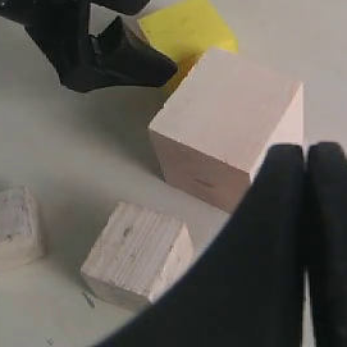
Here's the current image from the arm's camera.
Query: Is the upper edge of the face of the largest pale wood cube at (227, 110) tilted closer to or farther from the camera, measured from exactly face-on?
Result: Farther from the camera
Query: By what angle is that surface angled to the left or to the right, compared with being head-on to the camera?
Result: To the left by 6°
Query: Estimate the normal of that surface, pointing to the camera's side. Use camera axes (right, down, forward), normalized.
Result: [-0.15, -0.48, -0.87]
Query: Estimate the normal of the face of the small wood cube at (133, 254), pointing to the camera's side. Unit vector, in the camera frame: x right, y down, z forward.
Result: [-0.17, -0.46, -0.87]
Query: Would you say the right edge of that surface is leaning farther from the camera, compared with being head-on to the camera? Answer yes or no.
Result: No
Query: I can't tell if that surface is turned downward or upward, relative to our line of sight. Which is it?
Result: Upward
